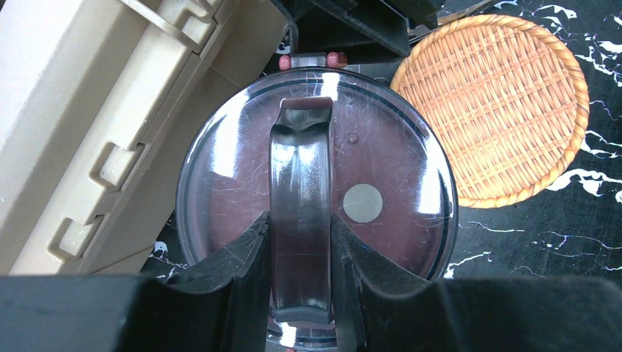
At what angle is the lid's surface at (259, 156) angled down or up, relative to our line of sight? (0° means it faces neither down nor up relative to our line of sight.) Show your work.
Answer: Normal (right, down, forward): x=-0.05, y=0.08, z=-1.00
Result: 1 deg down.
